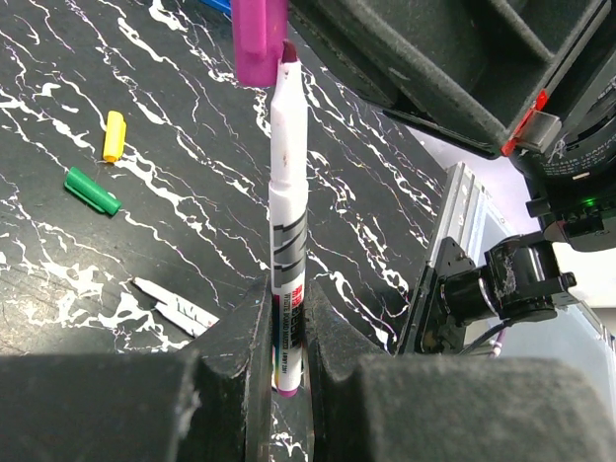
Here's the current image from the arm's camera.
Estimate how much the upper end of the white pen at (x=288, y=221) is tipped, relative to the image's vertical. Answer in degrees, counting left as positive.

0

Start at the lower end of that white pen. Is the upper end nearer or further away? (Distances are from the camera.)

Nearer

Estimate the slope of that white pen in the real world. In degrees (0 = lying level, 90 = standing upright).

47 deg

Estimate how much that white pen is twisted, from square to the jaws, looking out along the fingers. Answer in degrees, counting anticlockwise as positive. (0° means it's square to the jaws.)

-1

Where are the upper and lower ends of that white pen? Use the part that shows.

(x=289, y=41) and (x=287, y=396)

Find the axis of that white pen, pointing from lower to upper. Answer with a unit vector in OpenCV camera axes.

(0.03, -0.82, -0.57)

